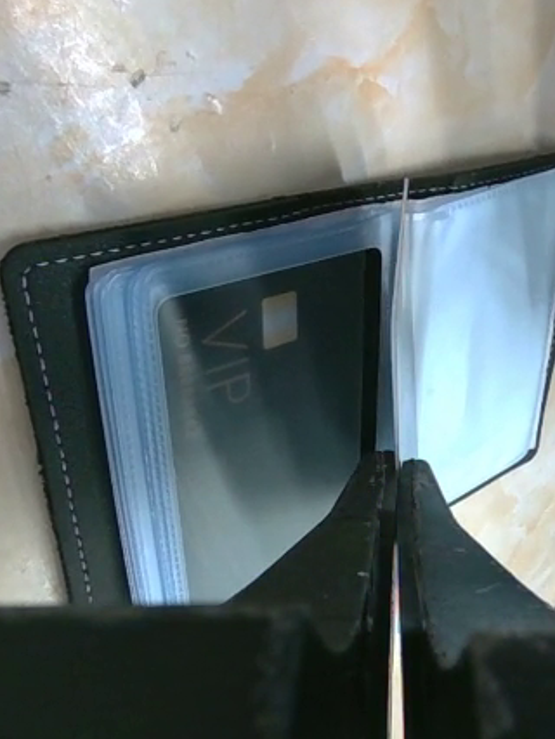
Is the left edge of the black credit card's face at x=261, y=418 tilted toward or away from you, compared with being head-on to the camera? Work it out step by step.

Normal (right, down, forward): (0.57, 0.36, -0.74)
Result: toward

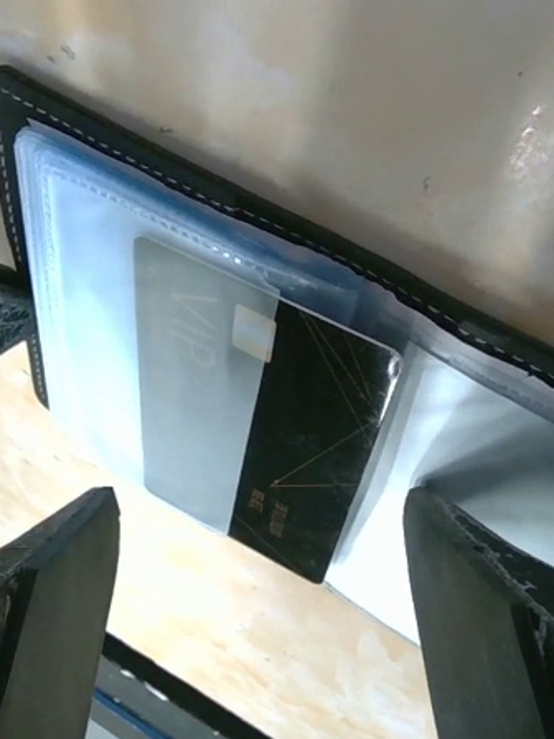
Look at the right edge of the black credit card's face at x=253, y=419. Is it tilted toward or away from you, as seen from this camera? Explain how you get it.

Normal (right, down, forward): (-0.50, 0.59, -0.64)
Result: toward

